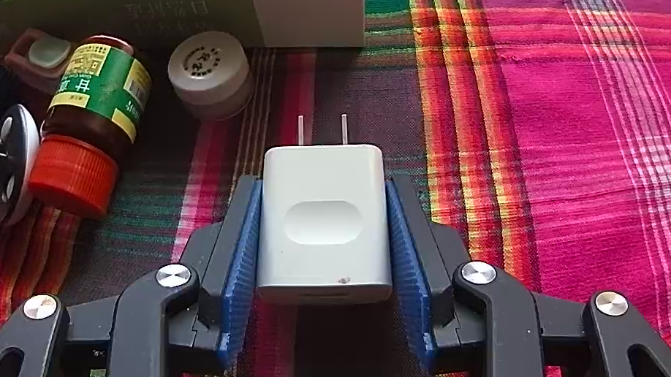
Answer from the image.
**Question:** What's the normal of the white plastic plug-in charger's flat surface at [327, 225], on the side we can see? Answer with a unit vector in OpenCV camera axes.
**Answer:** [-0.02, -0.41, -0.91]

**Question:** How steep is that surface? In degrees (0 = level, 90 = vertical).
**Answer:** 3 deg

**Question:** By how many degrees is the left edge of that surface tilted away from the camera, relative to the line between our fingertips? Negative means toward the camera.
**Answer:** 3

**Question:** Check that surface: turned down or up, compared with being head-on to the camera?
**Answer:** up

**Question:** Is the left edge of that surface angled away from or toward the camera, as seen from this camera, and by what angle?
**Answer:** away from the camera by 2 deg

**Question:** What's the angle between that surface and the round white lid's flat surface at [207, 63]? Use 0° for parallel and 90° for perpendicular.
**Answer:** 2 deg

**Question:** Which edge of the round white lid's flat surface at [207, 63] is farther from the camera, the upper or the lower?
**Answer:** the upper edge

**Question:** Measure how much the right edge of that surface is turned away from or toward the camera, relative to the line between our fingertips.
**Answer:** toward the camera by 5 deg

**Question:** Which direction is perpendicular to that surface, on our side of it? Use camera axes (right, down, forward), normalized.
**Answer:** [-0.05, -0.39, -0.92]

